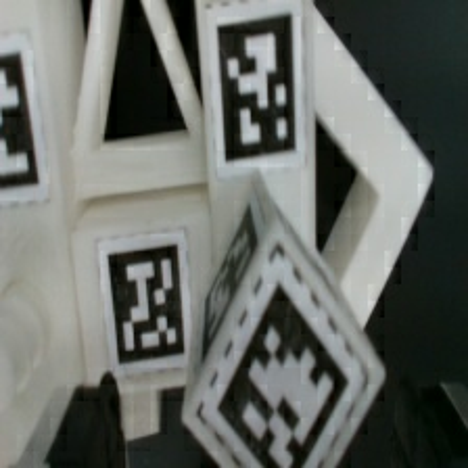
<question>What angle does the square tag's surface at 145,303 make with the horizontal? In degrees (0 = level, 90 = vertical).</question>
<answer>1 degree</answer>
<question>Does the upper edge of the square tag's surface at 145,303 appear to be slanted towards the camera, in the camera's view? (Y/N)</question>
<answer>Y</answer>
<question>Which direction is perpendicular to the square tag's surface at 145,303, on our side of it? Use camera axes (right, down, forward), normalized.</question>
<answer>(0.07, 0.30, -0.95)</answer>
